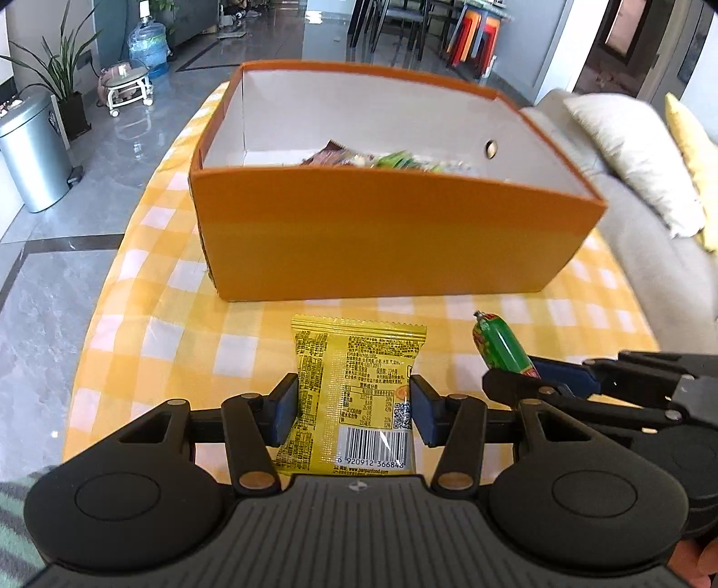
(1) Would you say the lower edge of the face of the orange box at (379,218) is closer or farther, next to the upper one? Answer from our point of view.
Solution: Farther
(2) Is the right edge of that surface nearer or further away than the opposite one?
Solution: Further away
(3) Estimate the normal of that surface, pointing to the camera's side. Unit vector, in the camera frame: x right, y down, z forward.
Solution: [0.15, 0.80, -0.58]
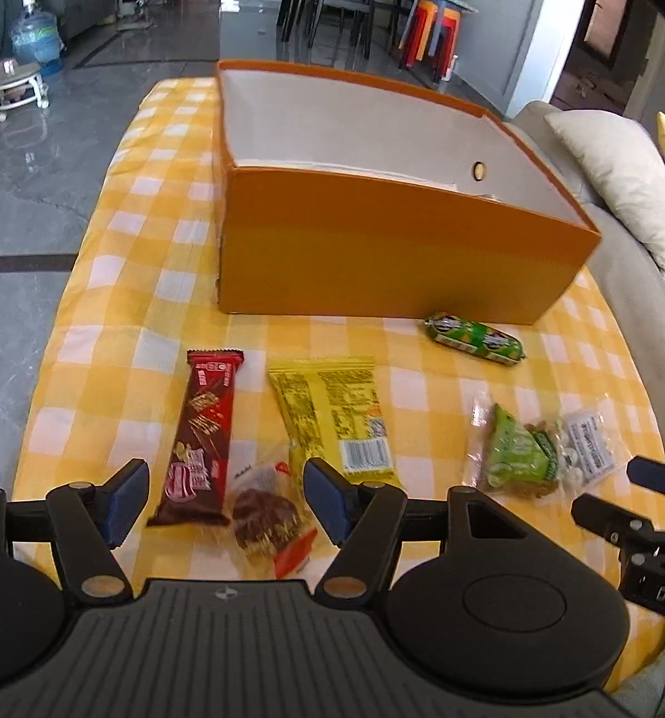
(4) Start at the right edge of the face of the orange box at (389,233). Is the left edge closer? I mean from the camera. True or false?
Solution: True
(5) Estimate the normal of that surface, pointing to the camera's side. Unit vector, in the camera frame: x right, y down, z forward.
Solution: [0.18, 0.83, -0.52]
